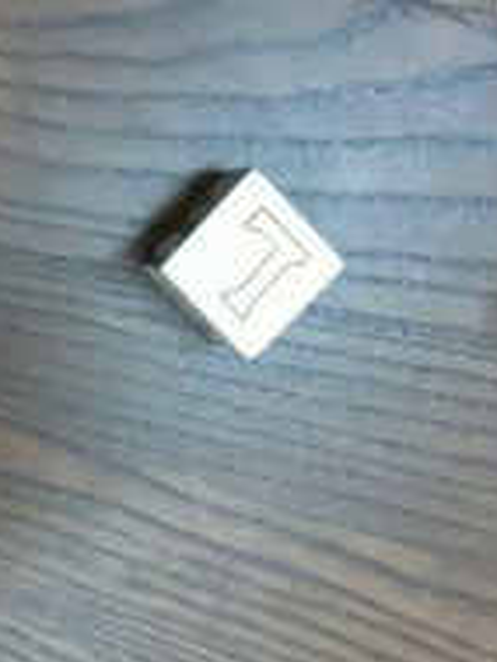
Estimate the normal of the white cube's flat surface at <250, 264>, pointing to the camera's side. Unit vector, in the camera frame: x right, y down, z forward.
[0.21, 0.09, -0.97]
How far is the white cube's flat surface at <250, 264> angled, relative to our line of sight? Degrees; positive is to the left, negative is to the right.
-12
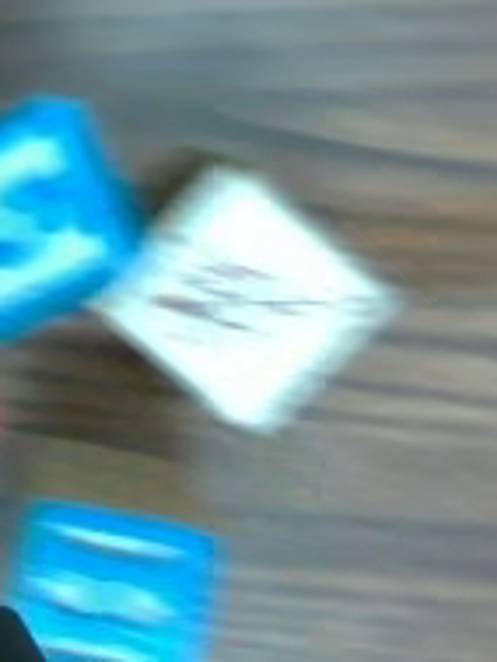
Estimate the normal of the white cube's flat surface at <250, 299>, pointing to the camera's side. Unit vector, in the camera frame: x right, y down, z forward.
[0.19, 0.24, -0.95]
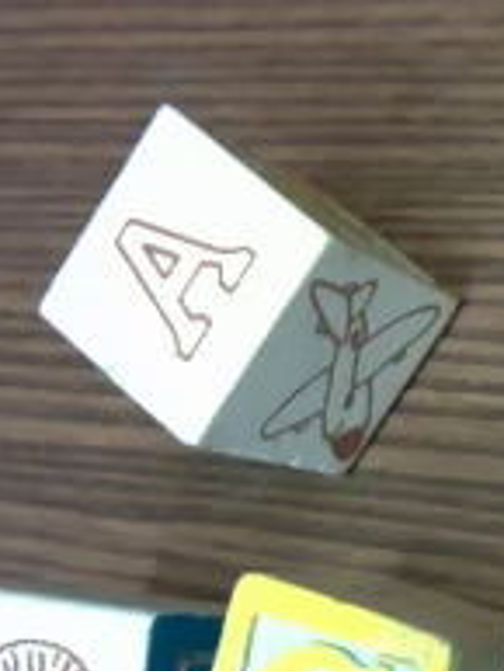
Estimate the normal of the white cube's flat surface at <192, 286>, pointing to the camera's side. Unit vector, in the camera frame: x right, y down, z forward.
[-0.61, -0.20, -0.76]
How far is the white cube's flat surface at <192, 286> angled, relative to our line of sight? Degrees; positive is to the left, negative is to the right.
41
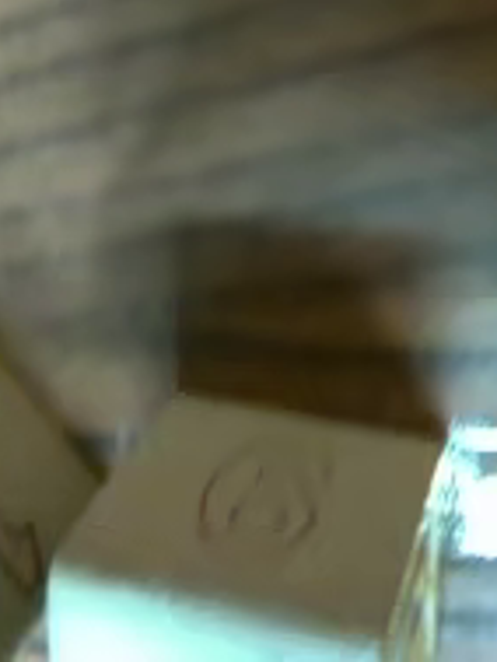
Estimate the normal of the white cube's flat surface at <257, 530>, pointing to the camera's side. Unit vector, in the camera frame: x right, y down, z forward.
[0.02, -0.82, -0.58]
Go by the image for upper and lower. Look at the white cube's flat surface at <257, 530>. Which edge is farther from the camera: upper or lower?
the upper edge
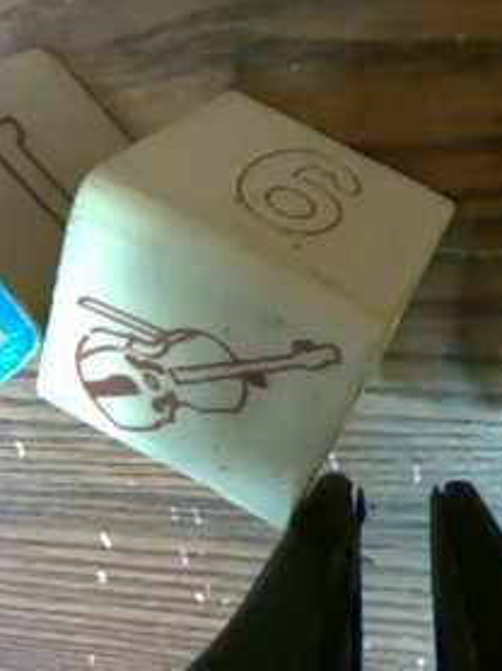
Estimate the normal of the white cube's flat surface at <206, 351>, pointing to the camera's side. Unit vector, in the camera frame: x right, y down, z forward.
[-0.40, 0.51, -0.76]
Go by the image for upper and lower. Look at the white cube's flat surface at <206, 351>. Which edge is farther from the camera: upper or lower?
the lower edge
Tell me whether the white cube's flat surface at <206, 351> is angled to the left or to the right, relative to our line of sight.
to the left
